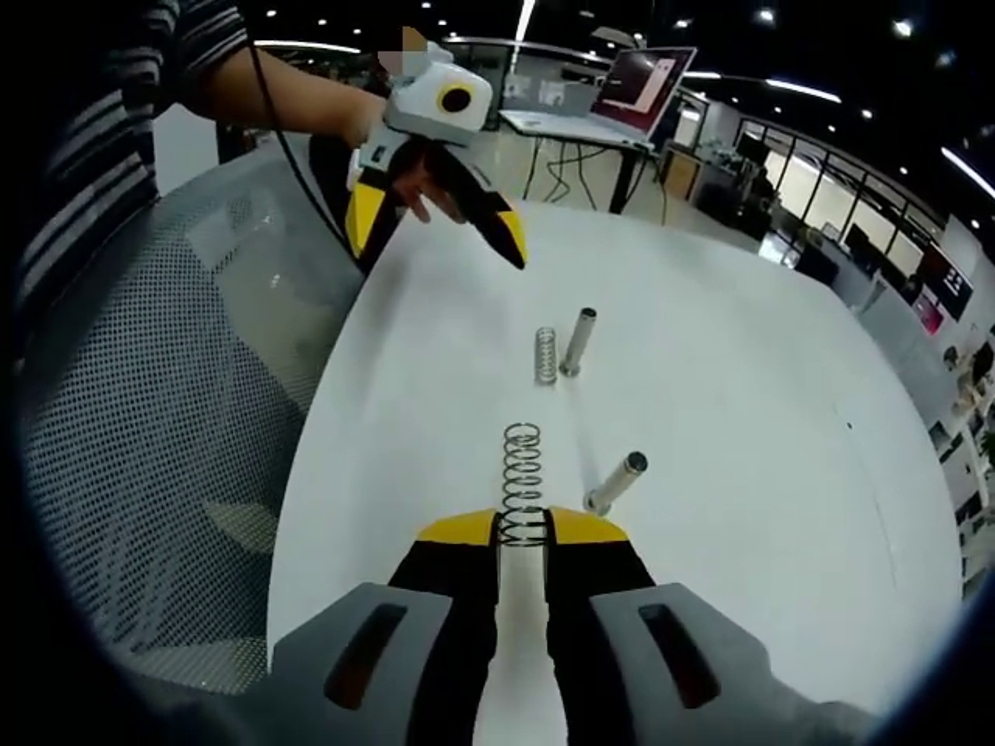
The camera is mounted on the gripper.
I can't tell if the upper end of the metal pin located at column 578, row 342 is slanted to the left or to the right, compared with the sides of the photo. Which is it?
Right
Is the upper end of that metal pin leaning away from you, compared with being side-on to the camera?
No
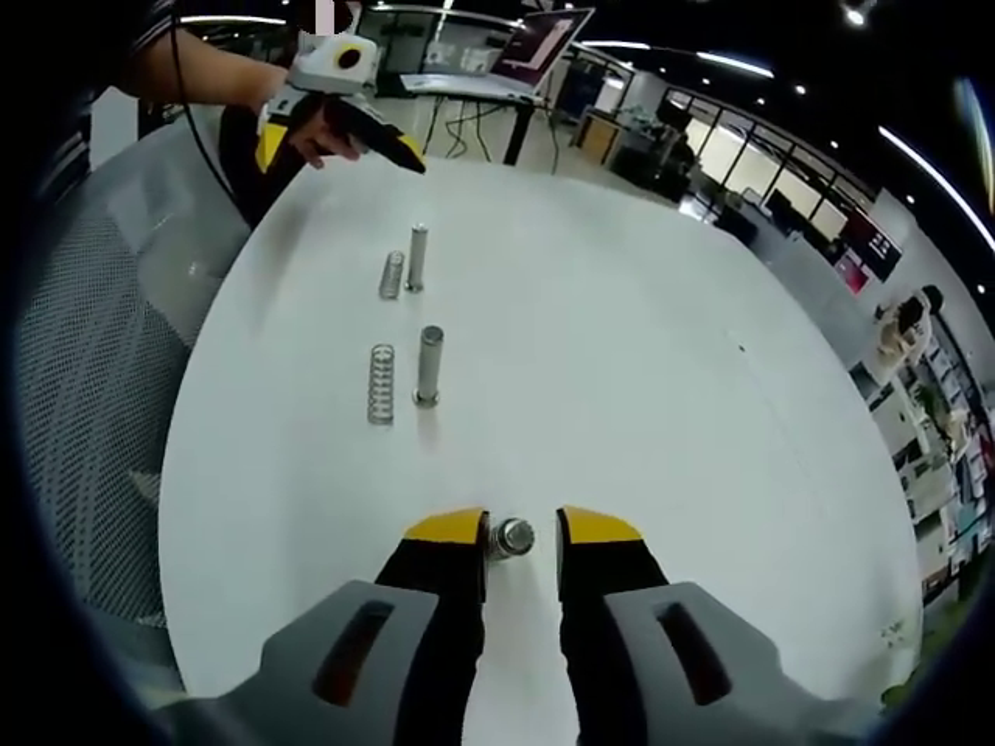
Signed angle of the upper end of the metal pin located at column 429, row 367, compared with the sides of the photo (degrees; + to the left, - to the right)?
-5
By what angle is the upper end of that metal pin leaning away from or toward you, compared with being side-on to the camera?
Toward by 53°
